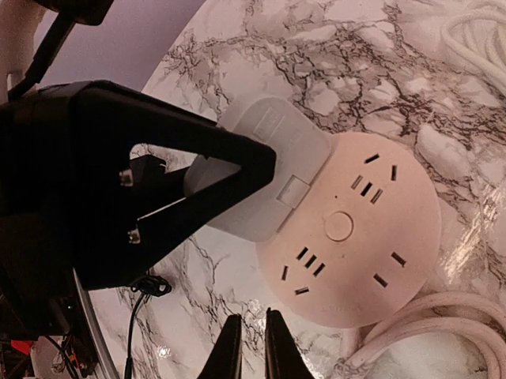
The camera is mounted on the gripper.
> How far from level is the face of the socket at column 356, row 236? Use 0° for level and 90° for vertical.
1°.
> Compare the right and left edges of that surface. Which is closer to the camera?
Right.
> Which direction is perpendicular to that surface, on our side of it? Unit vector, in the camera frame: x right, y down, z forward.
x=-0.58, y=-0.25, z=-0.77
